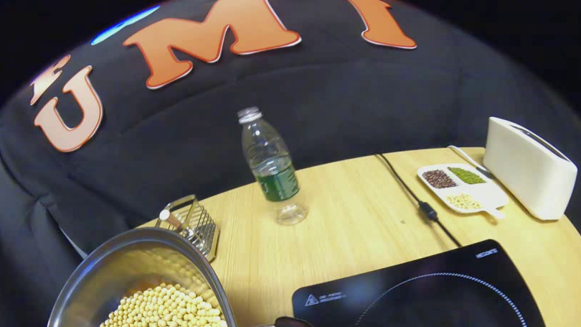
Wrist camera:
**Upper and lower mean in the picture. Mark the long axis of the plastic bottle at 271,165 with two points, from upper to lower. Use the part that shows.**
248,107 and 293,224

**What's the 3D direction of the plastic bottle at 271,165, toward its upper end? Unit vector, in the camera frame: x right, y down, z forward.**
x=-0.27, y=-0.92, z=-0.28

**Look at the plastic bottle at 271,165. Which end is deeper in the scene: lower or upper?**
the lower end

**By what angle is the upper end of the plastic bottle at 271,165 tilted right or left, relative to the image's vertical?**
21° left

